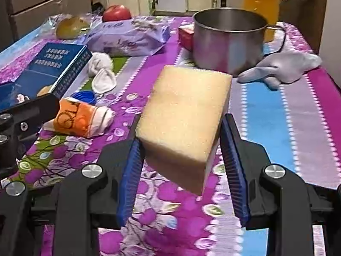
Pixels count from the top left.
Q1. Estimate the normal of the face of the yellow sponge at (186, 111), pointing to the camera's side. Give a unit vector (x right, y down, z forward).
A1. [-0.13, -0.40, -0.91]

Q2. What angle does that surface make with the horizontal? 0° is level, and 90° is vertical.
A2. 24°.

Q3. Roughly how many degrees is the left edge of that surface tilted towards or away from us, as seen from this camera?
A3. 5° away.

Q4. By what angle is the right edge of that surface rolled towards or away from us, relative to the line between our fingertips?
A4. 5° towards.

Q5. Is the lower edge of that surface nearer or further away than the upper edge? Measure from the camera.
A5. Nearer.

